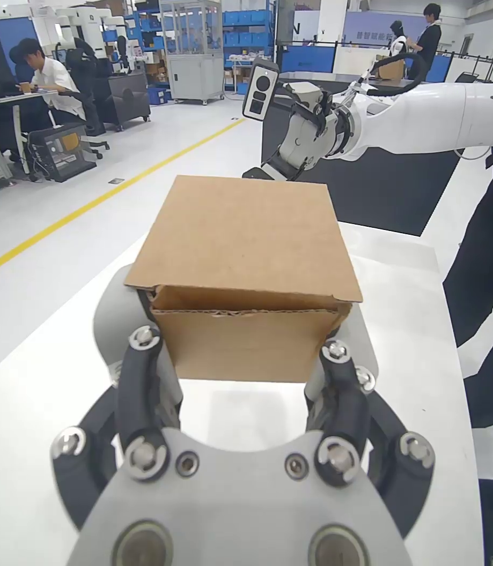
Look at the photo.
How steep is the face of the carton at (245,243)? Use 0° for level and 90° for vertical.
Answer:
7°
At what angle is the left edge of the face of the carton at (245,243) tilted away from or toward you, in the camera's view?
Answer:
4° toward
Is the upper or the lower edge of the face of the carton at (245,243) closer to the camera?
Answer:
lower
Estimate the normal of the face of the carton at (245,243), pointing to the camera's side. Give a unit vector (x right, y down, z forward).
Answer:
[0.05, -0.65, -0.76]
